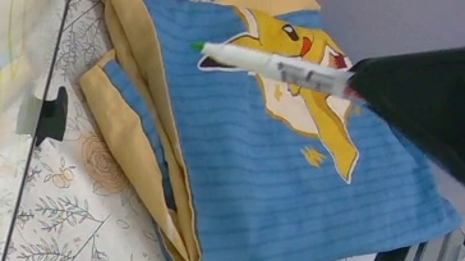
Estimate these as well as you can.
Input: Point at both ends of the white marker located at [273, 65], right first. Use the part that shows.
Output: [363, 88] and [192, 45]
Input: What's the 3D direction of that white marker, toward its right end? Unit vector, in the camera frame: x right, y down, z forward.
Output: (0.93, 0.36, 0.04)
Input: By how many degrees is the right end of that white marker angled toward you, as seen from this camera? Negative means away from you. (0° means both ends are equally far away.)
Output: -3
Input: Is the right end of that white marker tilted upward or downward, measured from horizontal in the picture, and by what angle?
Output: Down by 14°
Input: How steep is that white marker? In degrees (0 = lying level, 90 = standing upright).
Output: 34°
